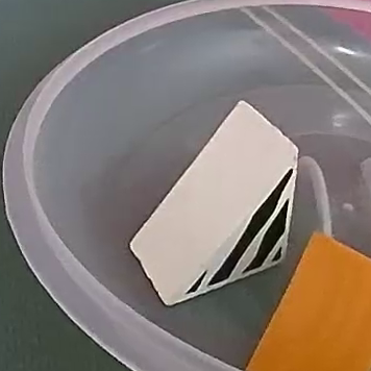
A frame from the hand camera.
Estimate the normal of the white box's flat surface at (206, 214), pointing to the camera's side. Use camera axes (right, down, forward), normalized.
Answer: (-0.59, -0.30, -0.75)
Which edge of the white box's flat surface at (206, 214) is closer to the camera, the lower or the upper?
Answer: Lower
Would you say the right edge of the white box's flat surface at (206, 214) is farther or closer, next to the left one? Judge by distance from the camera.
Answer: Closer
